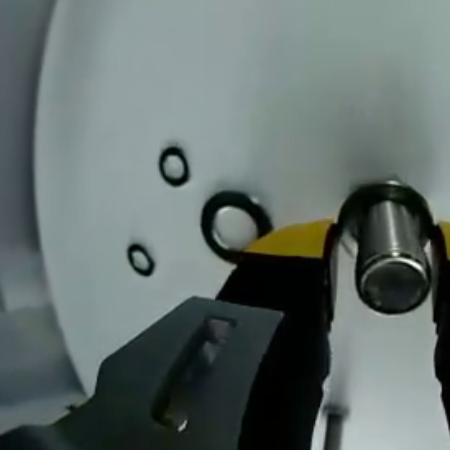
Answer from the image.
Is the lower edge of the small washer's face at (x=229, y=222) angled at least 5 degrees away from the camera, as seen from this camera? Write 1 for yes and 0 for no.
1
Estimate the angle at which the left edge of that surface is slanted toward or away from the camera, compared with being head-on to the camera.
25 degrees away
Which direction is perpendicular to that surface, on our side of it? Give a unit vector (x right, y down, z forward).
(-0.42, 0.31, -0.85)
